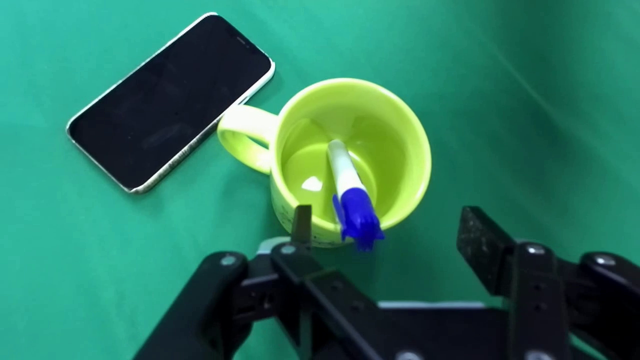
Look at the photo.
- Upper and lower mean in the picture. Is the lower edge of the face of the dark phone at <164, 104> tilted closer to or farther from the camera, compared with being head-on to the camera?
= closer
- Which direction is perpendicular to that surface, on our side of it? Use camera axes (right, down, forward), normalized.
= (0.13, -0.26, -0.96)
